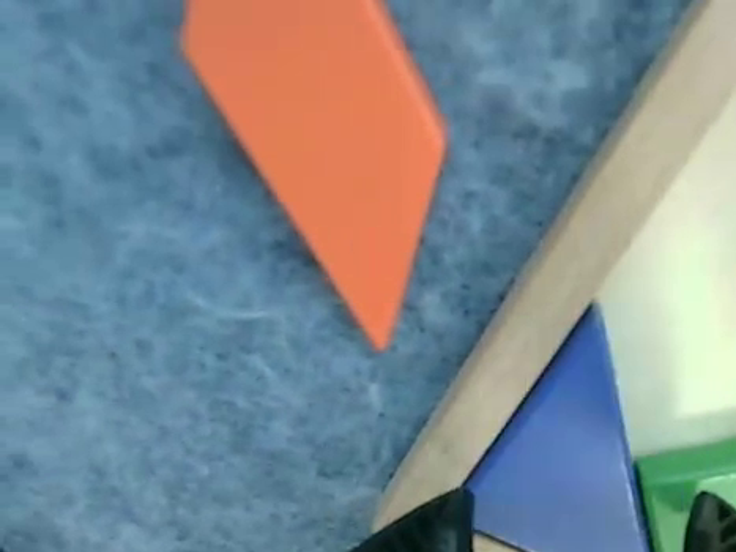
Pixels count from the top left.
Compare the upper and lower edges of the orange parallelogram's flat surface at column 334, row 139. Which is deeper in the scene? The lower edge
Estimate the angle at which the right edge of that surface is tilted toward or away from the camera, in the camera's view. Toward the camera by 14 deg
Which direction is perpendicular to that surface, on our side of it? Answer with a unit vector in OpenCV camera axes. x=-0.19, y=0.38, z=-0.91
